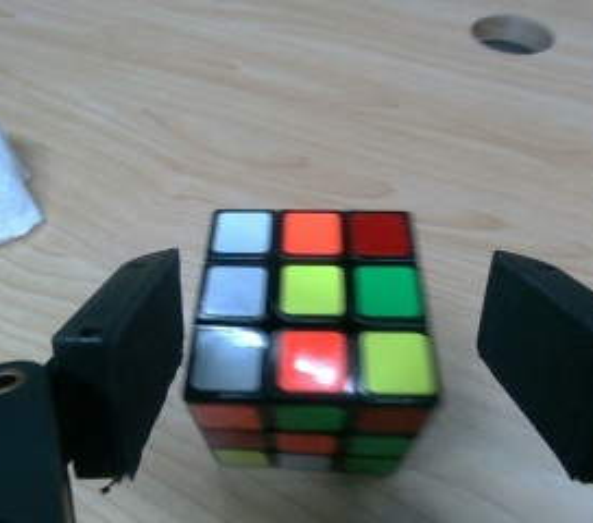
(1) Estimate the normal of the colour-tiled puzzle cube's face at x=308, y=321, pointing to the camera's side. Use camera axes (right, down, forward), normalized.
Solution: [0.01, -0.58, -0.81]
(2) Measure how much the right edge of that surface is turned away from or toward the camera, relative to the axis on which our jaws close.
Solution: Toward by 1 degree.
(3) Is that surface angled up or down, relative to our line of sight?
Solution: Up.
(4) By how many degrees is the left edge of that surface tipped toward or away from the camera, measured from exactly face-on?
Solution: Toward by 2 degrees.
